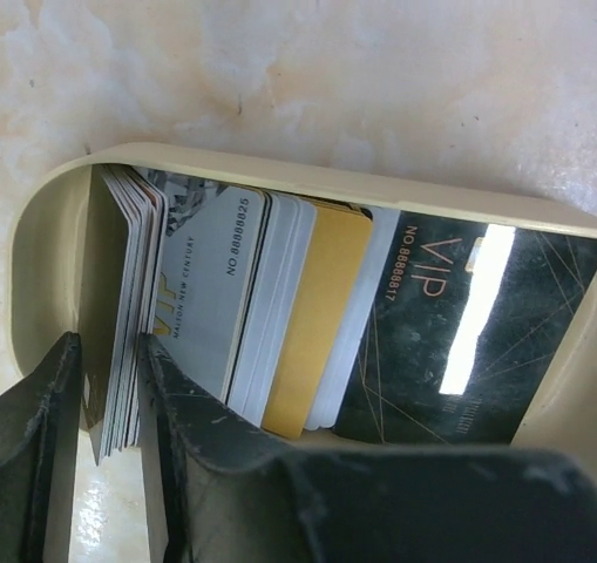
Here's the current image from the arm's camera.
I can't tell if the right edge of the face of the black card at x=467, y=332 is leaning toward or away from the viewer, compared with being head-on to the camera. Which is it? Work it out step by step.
Normal (right, down, forward): [0.13, 0.35, -0.93]
Result: Away.

